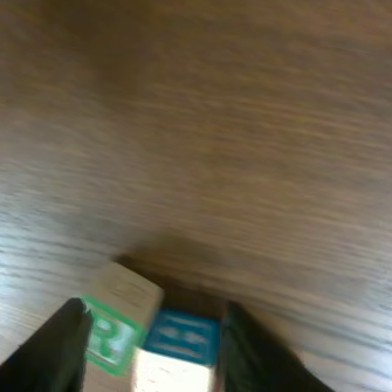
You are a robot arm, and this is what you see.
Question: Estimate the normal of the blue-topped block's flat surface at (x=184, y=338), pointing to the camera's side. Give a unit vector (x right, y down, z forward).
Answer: [0.14, -0.93, -0.34]

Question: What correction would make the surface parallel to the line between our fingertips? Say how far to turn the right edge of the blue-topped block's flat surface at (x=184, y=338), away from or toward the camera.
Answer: Turn it toward the camera by 6 deg.

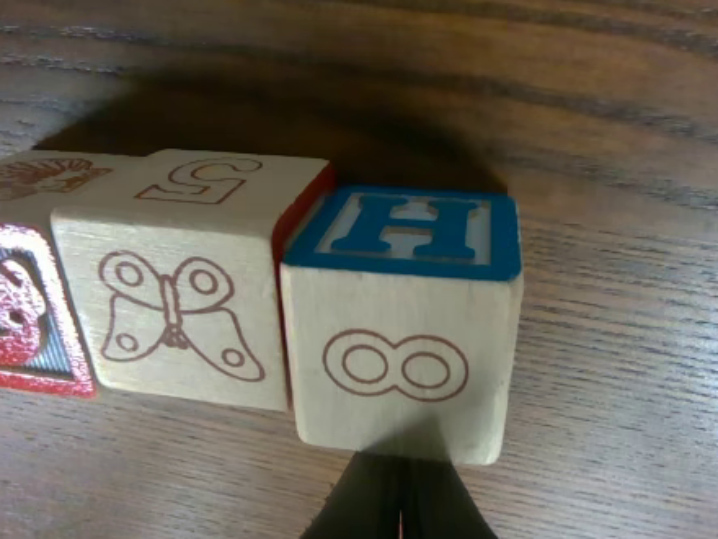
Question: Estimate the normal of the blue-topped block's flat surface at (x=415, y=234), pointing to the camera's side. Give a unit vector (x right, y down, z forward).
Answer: [-0.02, -0.86, -0.50]

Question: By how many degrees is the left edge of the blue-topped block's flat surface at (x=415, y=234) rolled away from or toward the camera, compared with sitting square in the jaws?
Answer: Toward the camera by 1 deg.

